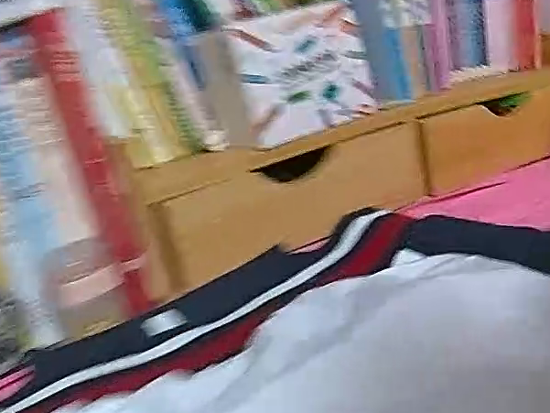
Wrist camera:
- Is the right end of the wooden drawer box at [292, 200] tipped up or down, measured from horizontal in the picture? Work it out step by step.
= Ends: right [427, 152]; left [158, 253]
Result: Up
